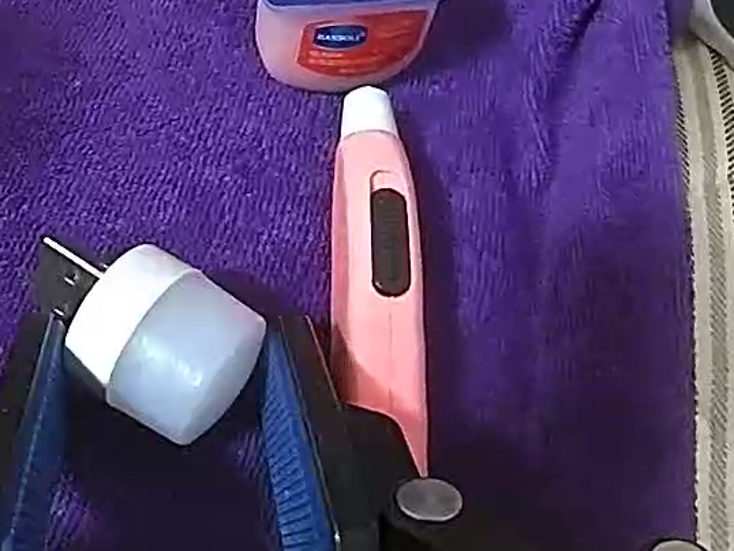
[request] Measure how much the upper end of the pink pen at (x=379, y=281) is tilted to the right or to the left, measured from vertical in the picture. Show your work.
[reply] Ends: upper (x=361, y=88); lower (x=390, y=475)
Result: left by 4°
